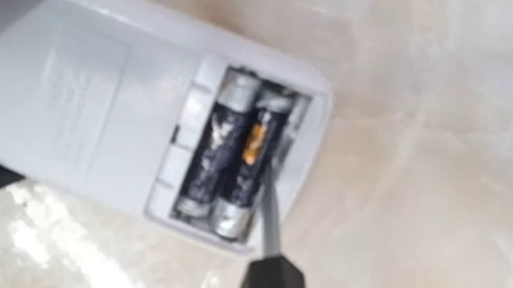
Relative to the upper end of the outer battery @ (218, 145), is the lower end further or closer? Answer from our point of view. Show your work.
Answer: Ends: lower (187, 216); upper (250, 74)
Axis, upper to lower (right, down, forward): (-0.39, 0.84, 0.38)
Result: Further
